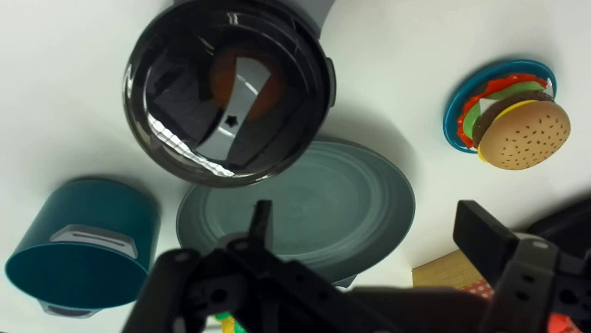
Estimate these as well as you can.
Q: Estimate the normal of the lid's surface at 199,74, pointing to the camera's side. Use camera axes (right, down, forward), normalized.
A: x=0.09, y=0.56, z=-0.83
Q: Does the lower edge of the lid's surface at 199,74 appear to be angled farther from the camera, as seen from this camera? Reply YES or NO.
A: YES
